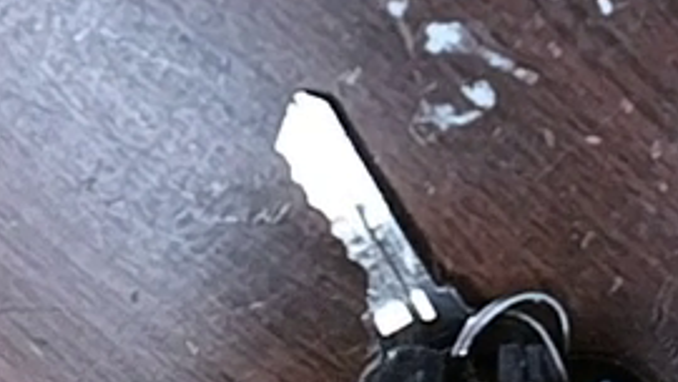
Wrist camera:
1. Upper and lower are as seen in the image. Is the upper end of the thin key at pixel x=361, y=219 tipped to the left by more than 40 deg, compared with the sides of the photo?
No.
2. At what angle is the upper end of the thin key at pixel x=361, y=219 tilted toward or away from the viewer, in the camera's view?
14 deg toward the viewer.
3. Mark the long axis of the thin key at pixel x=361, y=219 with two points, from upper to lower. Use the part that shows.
x=289, y=97 and x=436, y=339
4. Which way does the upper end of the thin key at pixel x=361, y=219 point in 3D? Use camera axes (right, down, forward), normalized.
x=-0.49, y=-0.85, z=-0.19
